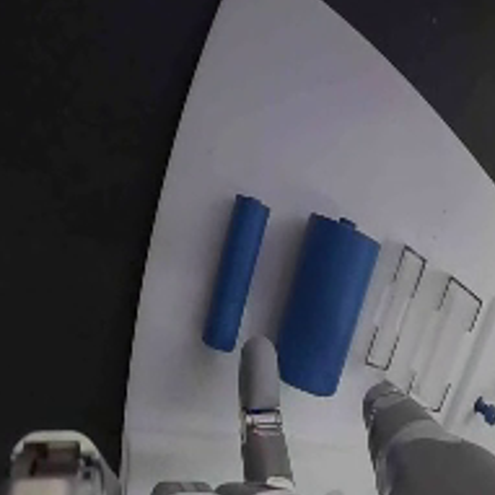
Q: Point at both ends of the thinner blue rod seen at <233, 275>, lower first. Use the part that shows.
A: <216, 351> and <254, 199>
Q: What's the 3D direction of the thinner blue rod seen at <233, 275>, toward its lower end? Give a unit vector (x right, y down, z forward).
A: (-0.31, 0.95, 0.02)
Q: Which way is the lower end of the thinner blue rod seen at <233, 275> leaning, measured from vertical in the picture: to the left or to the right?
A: left
